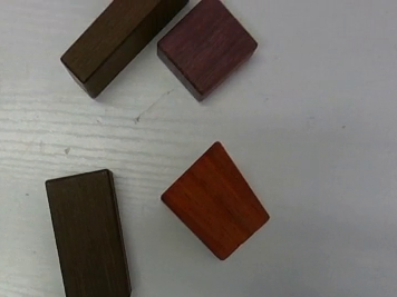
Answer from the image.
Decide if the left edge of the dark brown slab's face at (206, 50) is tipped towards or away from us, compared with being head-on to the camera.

towards us

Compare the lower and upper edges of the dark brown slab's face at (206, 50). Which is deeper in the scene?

the upper edge

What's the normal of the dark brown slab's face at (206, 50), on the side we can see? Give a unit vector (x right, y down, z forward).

[0.13, -0.08, -0.99]

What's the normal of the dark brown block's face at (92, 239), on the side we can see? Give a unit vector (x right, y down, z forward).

[0.11, -0.09, -0.99]

